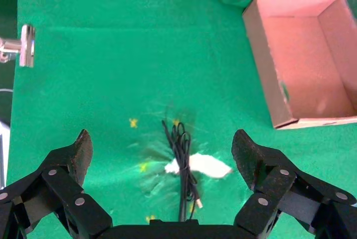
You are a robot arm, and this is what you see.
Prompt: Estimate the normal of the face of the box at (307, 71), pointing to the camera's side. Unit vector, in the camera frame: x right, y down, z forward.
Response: (0.27, -0.29, -0.92)

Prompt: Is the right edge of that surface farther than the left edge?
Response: yep

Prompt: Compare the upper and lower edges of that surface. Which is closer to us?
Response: lower

